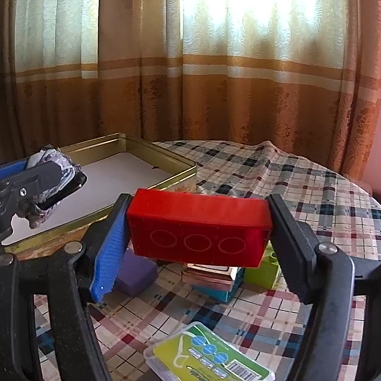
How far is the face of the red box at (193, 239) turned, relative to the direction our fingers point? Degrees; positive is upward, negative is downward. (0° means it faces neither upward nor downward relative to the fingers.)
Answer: -4
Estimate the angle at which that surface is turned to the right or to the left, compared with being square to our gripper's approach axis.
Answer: 8° to the left
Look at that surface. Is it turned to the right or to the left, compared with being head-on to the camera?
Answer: To the left
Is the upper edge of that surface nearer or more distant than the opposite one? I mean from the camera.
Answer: Nearer
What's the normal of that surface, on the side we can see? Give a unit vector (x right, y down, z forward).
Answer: (-0.16, 0.52, -0.84)
